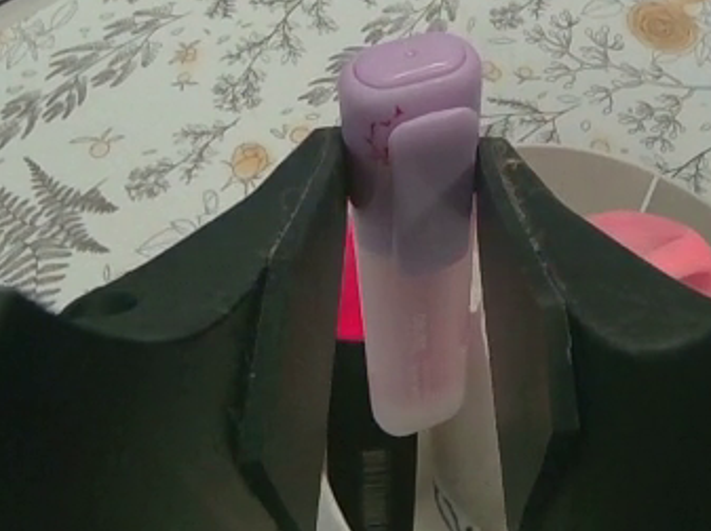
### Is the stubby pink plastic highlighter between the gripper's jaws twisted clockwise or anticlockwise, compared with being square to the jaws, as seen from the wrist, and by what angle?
0°

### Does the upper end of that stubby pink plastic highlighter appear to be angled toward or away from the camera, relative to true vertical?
away

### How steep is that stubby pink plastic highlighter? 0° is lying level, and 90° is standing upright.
78°

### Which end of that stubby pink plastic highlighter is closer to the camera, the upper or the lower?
upper

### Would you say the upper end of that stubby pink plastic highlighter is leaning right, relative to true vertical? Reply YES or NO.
NO

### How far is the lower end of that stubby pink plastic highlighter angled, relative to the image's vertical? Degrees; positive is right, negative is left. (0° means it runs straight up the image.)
1

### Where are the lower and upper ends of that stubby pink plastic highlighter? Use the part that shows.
(416, 434) and (409, 34)

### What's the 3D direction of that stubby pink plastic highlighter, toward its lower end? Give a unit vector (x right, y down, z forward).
[0.06, 0.61, 0.79]

